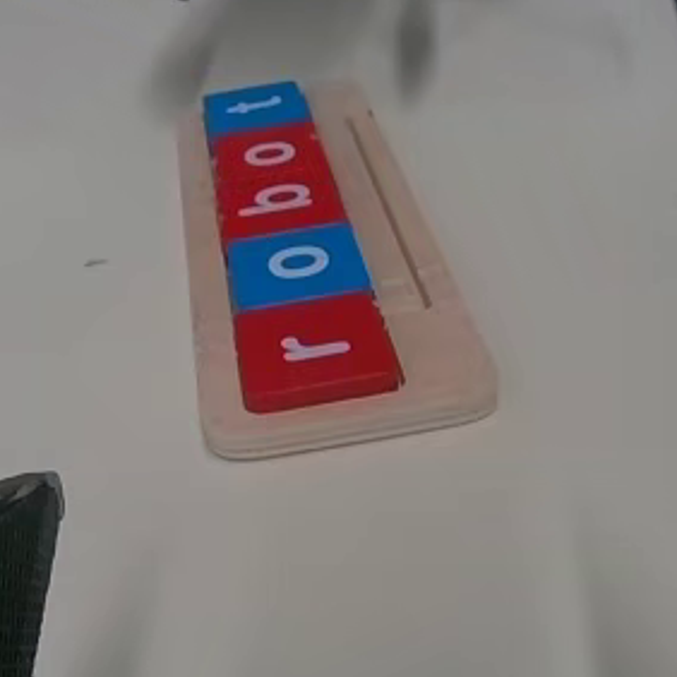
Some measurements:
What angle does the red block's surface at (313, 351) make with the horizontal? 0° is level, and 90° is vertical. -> 3°
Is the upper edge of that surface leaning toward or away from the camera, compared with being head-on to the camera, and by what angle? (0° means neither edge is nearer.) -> 48° away
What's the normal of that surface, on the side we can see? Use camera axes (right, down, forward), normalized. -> [-0.10, -0.74, -0.66]
